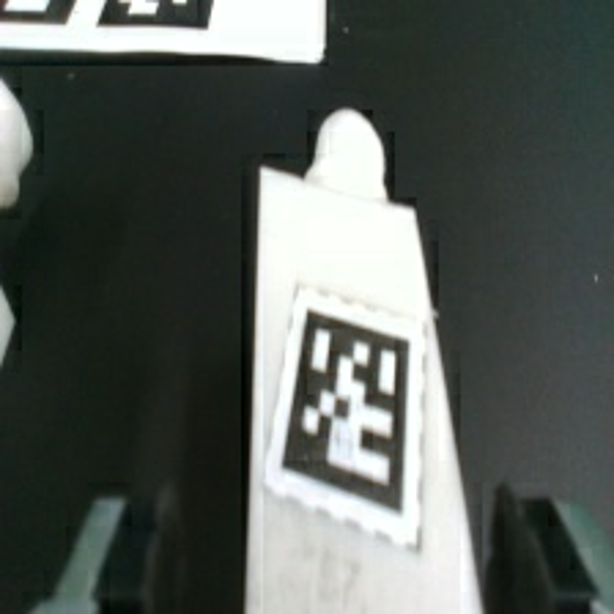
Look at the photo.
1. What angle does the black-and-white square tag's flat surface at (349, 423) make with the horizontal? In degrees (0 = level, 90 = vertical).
1°
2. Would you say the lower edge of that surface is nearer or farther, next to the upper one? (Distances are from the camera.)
nearer
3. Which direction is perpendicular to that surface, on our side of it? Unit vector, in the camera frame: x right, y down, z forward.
[0.00, -0.65, -0.76]
